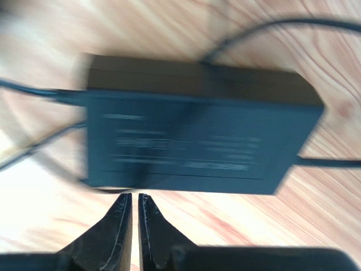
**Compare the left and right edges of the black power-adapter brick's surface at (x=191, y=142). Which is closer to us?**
Left.

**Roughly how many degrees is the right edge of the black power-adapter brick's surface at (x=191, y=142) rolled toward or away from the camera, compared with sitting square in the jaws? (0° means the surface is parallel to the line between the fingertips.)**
Toward by 1 degree.

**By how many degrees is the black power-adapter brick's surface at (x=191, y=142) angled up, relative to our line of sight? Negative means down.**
-38

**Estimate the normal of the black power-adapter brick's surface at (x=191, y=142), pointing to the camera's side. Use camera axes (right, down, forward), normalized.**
(0.10, 0.59, -0.80)

